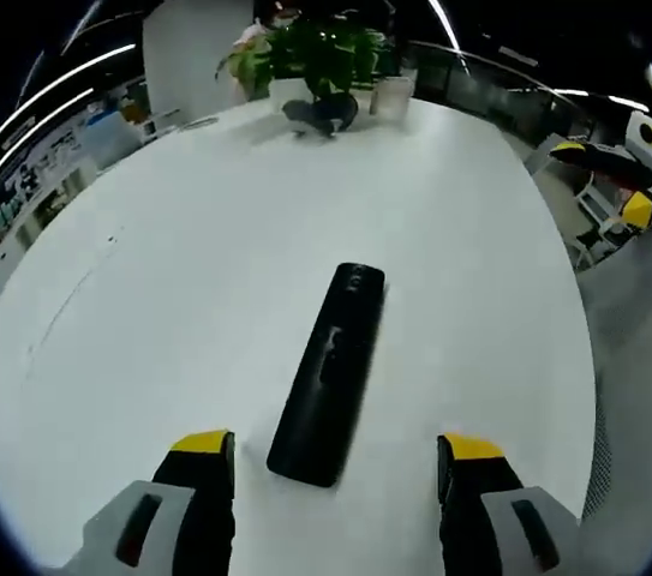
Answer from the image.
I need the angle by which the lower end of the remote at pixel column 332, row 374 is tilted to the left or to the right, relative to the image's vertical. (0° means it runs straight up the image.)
16° left
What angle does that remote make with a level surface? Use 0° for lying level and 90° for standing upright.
2°
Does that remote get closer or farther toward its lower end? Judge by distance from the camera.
closer
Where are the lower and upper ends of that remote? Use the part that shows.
column 300, row 481 and column 363, row 264
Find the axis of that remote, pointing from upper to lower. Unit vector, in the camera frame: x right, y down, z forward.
(-0.28, 0.77, -0.57)
